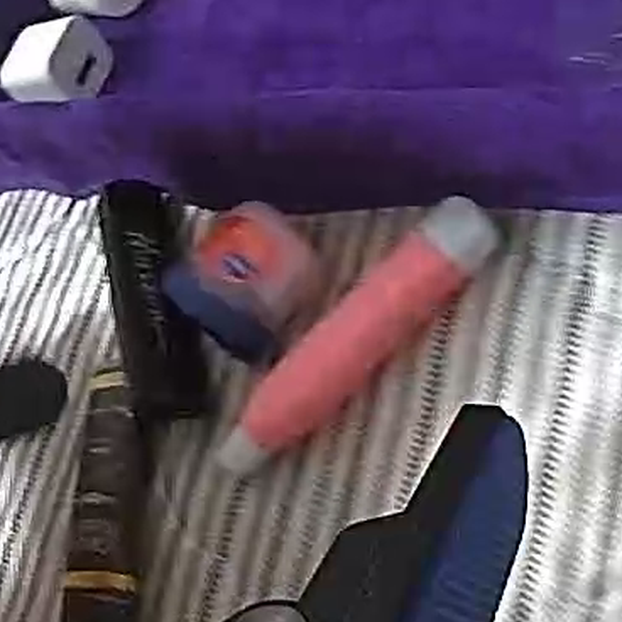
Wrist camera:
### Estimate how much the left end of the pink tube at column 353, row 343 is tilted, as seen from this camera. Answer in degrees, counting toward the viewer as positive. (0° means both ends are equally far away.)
-6

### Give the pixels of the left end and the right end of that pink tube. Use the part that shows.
column 224, row 472 and column 485, row 216

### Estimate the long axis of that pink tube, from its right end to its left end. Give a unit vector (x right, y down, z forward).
(-0.72, 0.68, 0.11)

